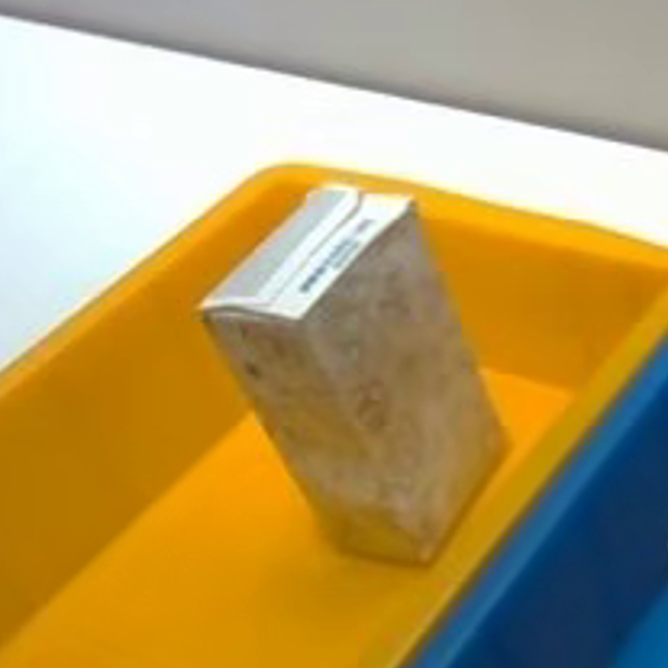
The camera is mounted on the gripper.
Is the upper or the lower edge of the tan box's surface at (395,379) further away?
lower
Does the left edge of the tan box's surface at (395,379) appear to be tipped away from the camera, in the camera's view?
nope
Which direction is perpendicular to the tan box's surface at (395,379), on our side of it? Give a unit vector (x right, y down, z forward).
[0.75, 0.18, -0.63]
